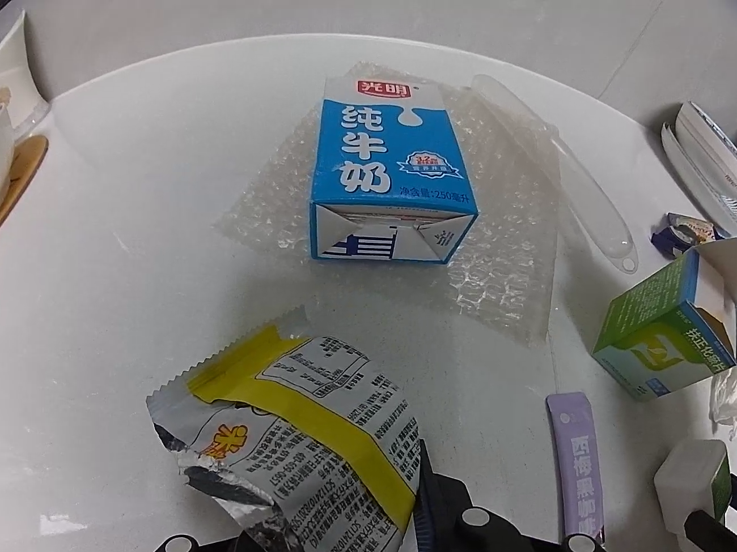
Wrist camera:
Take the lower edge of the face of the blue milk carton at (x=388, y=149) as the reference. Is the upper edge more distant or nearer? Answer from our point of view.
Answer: More distant
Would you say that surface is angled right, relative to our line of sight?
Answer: Yes
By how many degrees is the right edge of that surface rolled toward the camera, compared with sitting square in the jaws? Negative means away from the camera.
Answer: -6
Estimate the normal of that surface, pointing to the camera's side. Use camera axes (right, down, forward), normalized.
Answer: [0.10, -0.51, -0.85]
